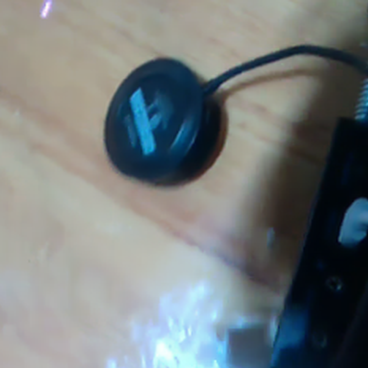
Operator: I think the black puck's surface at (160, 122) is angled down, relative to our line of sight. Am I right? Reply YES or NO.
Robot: NO
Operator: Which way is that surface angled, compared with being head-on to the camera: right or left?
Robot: Left
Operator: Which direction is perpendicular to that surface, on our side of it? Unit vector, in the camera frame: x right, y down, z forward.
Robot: [-0.55, -0.29, -0.79]
